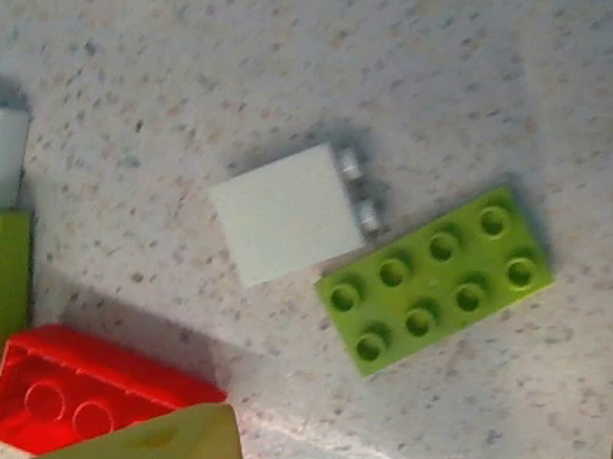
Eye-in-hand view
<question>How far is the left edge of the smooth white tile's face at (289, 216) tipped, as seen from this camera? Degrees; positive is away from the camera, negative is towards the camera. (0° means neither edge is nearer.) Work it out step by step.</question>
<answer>Normal (right, down, forward): (-0.27, 0.10, -0.96)
Result: 17</answer>
